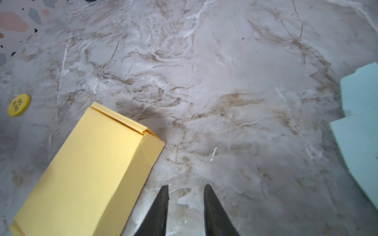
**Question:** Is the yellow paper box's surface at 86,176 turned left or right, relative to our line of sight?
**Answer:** left

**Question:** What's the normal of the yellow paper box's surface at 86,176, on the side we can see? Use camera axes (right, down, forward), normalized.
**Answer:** x=-0.21, y=-0.37, z=-0.90

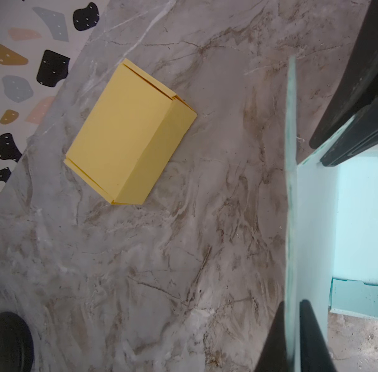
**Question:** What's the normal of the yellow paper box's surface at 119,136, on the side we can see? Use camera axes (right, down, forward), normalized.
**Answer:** x=-0.59, y=-0.11, z=-0.80

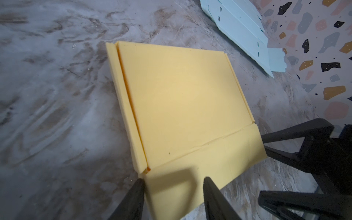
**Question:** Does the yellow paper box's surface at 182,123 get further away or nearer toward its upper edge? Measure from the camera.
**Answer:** further away

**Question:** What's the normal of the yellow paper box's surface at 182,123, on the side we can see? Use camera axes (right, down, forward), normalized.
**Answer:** x=0.46, y=-0.32, z=-0.83

